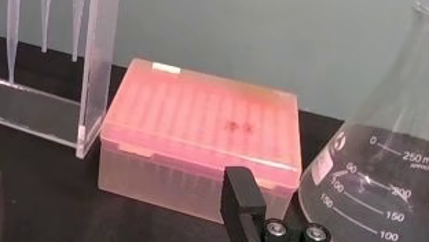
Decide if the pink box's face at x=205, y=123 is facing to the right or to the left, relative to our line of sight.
To the right.
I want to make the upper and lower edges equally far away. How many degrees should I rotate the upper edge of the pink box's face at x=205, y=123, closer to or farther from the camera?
Turn it closer to the camera by 53 deg.
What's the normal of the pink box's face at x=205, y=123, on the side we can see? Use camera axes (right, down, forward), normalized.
[0.16, -0.79, -0.60]
